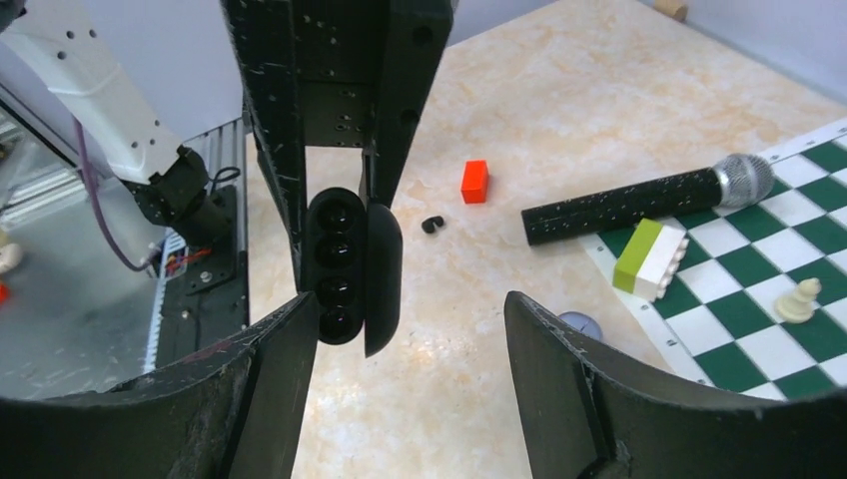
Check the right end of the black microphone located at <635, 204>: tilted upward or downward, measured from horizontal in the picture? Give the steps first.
Ends: right <773, 173>; left <524, 228>
Result: Up.
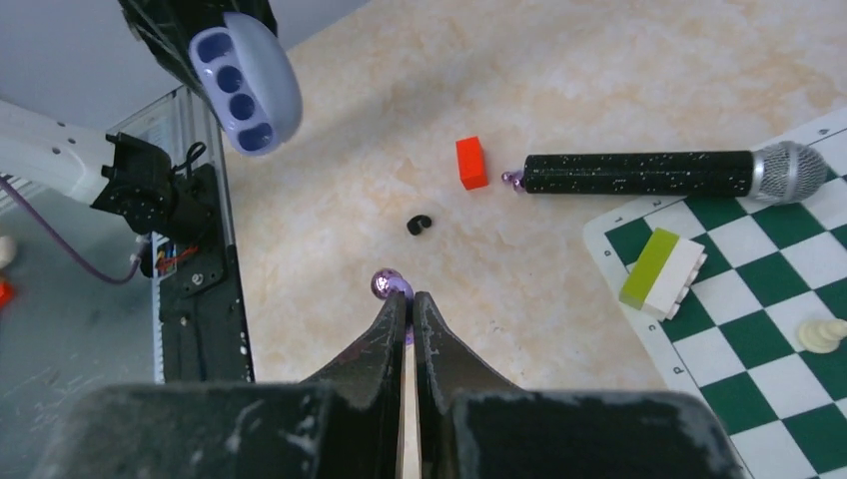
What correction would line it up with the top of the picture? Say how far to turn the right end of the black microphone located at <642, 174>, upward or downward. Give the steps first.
Ends: right <826, 173>; left <503, 175>
Result: Turn it 1° down.
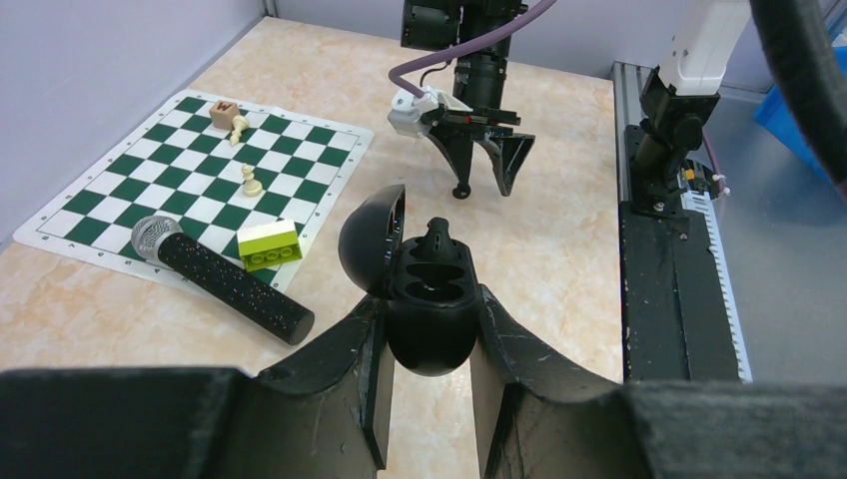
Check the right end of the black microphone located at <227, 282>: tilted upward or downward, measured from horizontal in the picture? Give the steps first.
Ends: right <308, 332>; left <136, 224>
Result: Down.
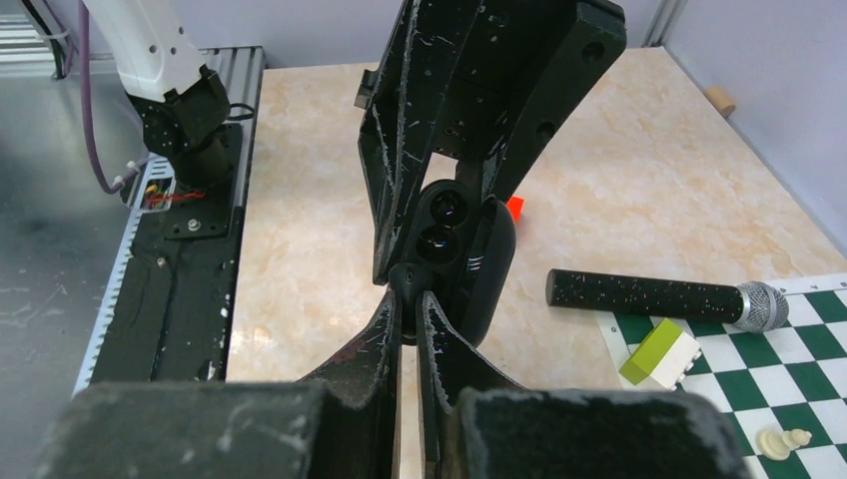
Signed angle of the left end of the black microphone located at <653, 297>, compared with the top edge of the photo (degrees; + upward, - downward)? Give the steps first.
Ends: left <546, 286>; right <788, 311>
Result: 6
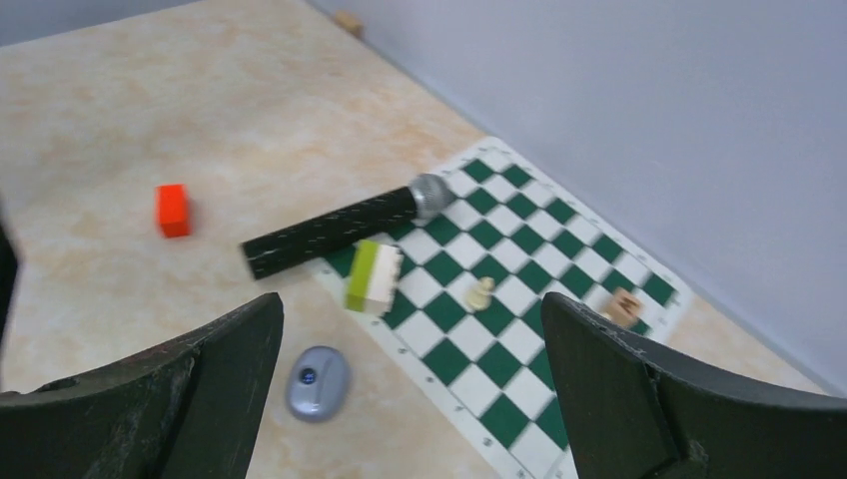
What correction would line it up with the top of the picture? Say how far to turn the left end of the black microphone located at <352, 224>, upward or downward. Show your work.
Ends: left <247, 264>; right <451, 186>
Result: Turn it 21° up.
